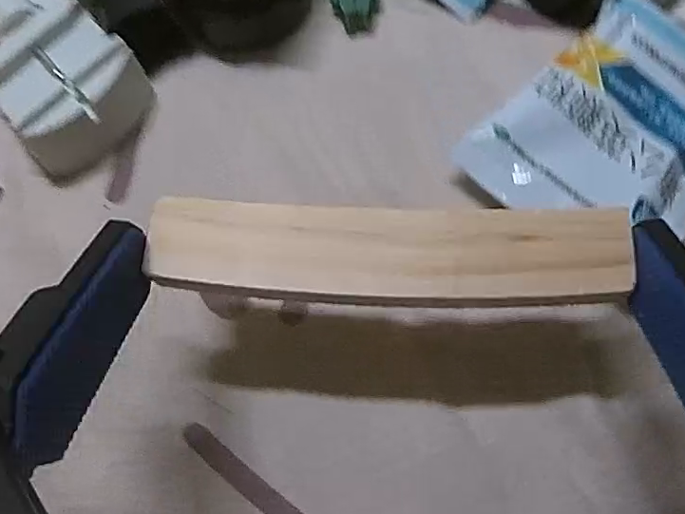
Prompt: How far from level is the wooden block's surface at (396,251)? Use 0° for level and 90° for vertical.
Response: 9°

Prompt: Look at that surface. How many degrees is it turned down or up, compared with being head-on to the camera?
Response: Up by 10°

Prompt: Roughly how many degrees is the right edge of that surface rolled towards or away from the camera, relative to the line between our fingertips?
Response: Towards by 4°

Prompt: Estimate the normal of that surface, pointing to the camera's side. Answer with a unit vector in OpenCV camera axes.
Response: [-0.12, -0.17, -0.98]

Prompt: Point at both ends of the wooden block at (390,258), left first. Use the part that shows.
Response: (146,242) and (634,250)

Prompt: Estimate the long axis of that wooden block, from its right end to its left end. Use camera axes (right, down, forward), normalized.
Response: [-0.99, -0.03, 0.12]

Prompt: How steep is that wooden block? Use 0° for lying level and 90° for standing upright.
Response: 1°

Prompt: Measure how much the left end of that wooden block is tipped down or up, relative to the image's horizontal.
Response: Up by 1°

